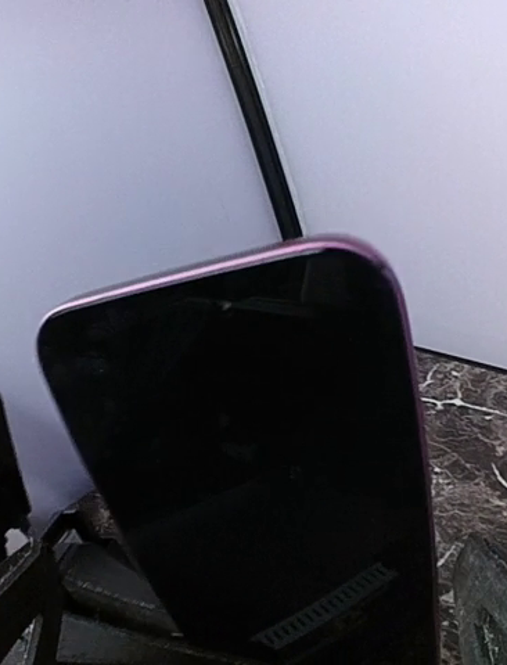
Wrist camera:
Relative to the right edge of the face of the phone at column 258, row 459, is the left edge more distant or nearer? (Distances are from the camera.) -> More distant.
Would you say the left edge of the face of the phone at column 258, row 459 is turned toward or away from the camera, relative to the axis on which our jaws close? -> Away from the camera.
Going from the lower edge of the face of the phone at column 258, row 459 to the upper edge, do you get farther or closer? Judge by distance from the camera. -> Closer.
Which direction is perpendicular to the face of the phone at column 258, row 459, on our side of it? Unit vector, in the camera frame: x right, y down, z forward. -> (-0.16, 0.37, -0.92)
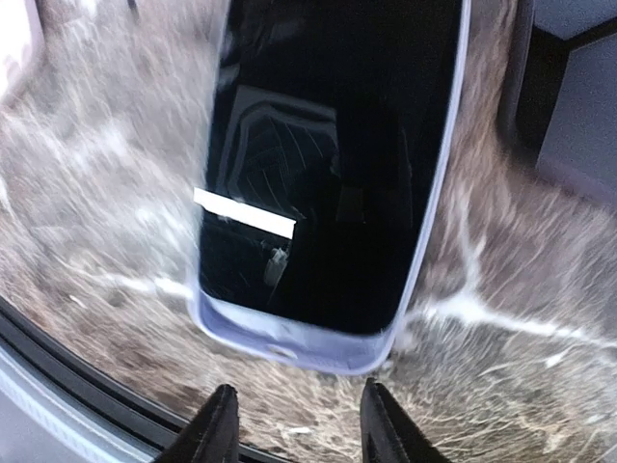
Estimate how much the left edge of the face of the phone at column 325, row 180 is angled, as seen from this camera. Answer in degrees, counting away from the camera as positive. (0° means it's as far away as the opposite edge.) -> 6
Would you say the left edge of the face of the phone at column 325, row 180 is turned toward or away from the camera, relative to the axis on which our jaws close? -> Away from the camera.
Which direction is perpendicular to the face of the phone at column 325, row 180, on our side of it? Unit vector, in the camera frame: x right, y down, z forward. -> (-0.16, 0.21, -0.97)
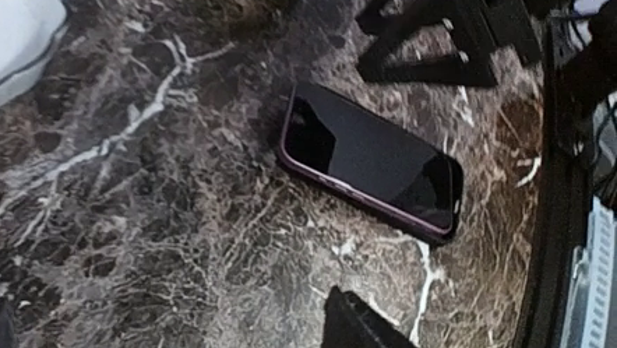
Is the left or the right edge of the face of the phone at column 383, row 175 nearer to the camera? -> The left edge.
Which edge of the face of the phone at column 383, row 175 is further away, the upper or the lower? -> The upper edge.
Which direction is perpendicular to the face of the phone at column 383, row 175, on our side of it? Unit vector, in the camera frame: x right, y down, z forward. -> (0.44, -0.37, -0.82)
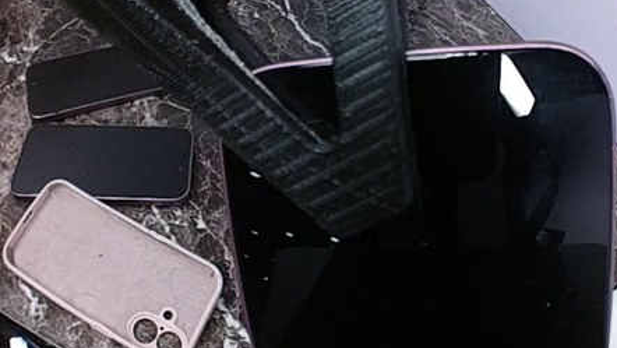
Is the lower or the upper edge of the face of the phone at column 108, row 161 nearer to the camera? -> The lower edge.
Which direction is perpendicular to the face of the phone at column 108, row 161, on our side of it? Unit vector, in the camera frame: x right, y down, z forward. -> (0.17, -0.60, -0.78)
